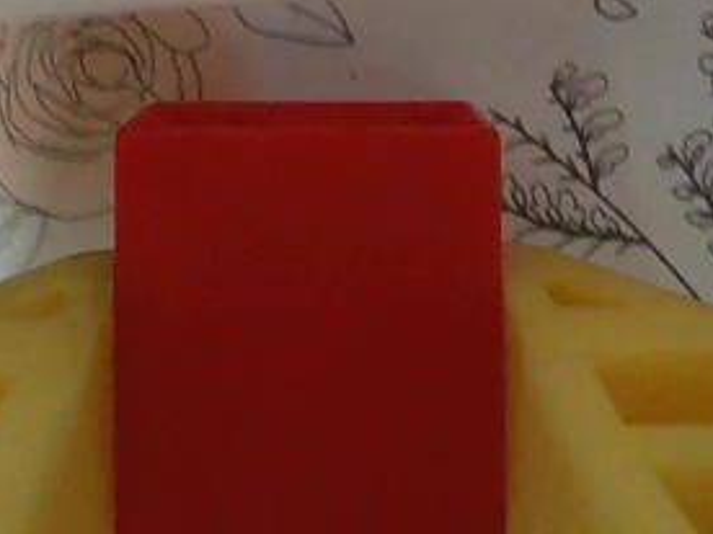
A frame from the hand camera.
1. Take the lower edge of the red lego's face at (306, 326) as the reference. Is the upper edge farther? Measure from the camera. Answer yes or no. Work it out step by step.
Normal (right, down, forward): x=0.02, y=0.29, z=-0.96
Result: No.
